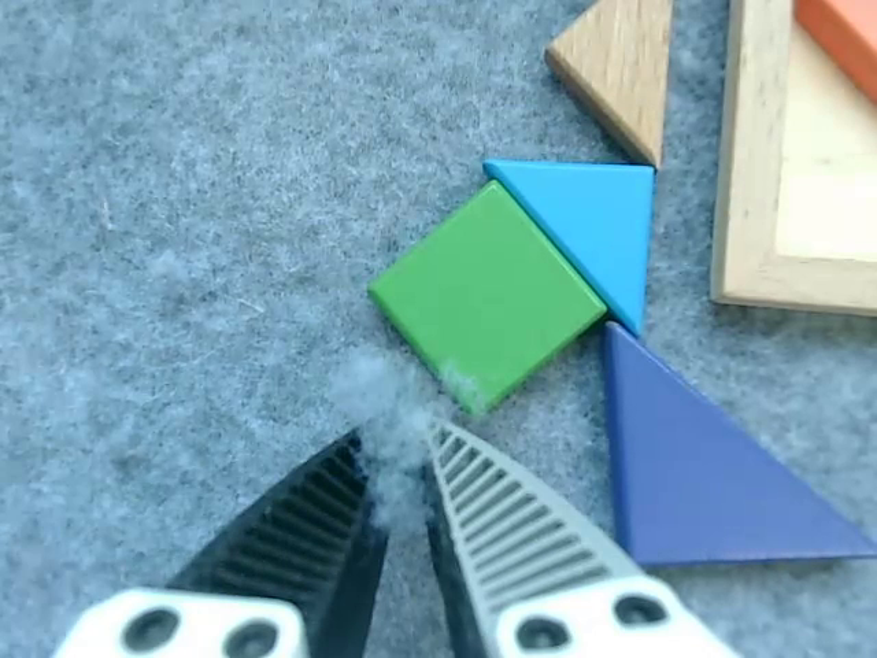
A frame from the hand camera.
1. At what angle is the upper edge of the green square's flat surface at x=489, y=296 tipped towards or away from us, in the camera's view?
8° away from us
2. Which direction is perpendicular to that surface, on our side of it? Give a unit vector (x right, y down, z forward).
[-0.08, -0.09, -0.99]
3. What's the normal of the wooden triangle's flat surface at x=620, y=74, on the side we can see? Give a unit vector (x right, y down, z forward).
[-0.13, -0.01, -0.99]
